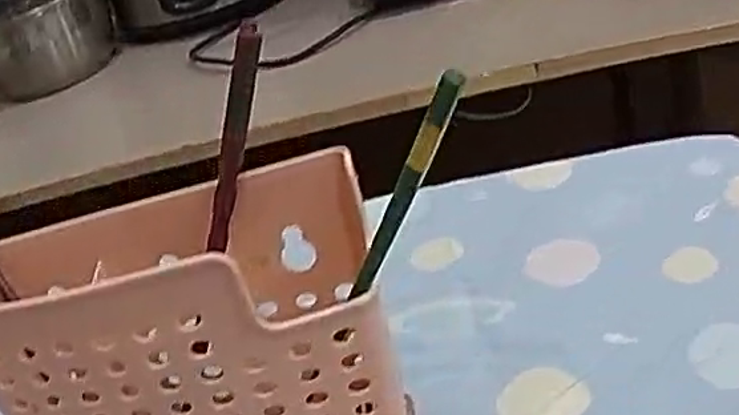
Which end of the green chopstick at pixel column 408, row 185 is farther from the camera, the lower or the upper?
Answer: lower
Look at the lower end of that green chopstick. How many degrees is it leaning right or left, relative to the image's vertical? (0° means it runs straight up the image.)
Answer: 24° left
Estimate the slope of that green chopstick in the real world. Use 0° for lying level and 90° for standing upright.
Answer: 56°
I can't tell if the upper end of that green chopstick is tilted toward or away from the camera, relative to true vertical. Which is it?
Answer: toward
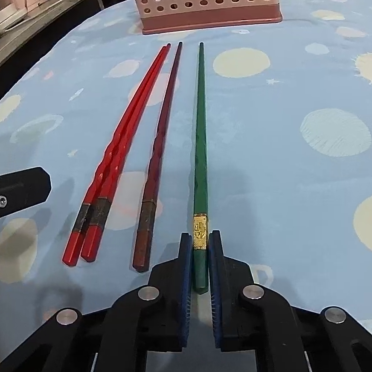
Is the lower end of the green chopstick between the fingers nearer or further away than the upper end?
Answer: nearer
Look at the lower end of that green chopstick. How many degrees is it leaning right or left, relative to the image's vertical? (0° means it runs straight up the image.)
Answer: 0°
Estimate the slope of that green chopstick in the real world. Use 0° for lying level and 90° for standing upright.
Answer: 1°
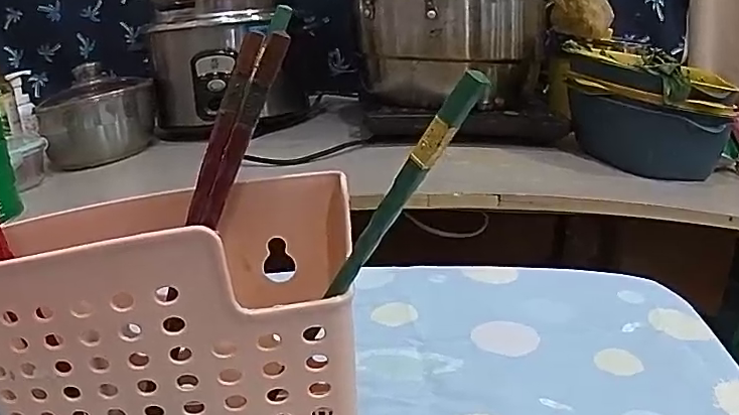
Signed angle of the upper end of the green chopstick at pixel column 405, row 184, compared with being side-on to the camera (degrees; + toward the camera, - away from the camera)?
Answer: 31
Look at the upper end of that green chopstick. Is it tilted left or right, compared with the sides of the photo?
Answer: right
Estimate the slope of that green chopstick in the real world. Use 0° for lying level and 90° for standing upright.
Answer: 57°
